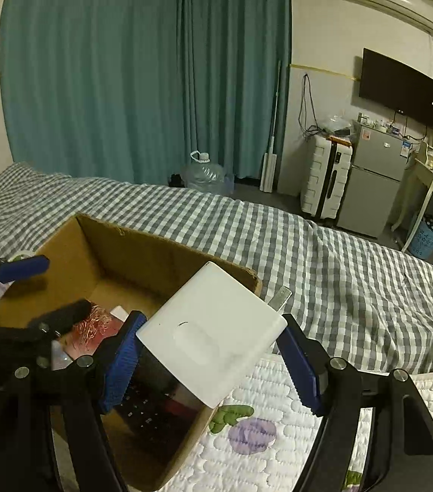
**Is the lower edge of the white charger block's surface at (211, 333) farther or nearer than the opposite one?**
Nearer

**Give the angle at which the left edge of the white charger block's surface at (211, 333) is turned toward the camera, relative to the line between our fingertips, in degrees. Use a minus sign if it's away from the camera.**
-6

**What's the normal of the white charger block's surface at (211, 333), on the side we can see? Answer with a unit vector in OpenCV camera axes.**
[-0.08, -0.58, -0.81]

